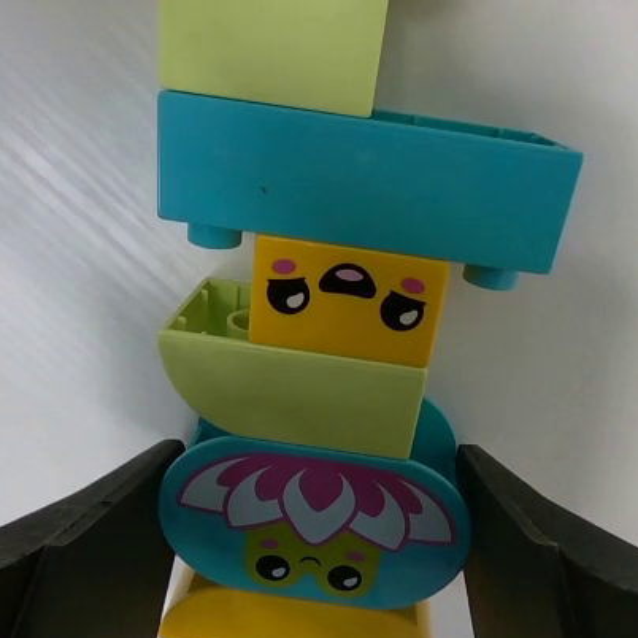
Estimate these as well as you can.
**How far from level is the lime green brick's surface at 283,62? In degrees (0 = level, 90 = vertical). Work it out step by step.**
Normal (right, down, forward): x=-0.11, y=0.36, z=-0.93
Up: x=-0.07, y=0.36, z=-0.93
Result: 2°

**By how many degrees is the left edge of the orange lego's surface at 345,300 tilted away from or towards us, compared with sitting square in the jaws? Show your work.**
Normal (right, down, forward): x=-0.10, y=0.44, z=-0.90
Line between the fingertips: x=1.00, y=0.00, z=-0.05
Result: away by 3°

